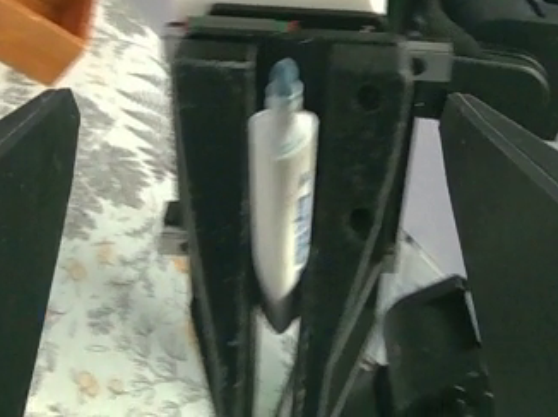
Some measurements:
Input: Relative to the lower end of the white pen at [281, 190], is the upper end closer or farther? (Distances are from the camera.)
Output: closer
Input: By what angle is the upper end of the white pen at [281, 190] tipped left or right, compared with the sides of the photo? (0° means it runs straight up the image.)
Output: right by 2°
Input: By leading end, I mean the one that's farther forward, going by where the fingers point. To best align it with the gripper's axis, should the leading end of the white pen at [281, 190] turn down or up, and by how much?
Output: turn it down by 45°
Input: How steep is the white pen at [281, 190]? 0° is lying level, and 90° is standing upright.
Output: 44°
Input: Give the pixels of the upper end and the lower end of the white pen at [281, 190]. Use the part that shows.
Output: [285, 58] and [276, 332]
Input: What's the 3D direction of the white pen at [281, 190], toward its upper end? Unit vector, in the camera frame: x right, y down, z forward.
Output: [0.04, -0.94, -0.34]
